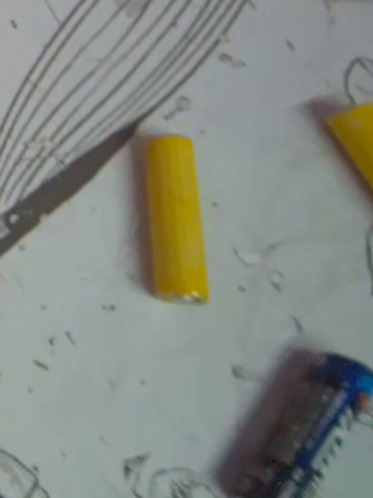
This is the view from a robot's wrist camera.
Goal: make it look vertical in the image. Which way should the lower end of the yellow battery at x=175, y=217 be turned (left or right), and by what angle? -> Turn it 5° left
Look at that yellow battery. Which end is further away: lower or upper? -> Upper
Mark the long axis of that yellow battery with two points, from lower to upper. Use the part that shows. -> x=182, y=302 and x=168, y=135
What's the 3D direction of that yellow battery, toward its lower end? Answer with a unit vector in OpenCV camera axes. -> x=0.01, y=0.96, z=-0.28
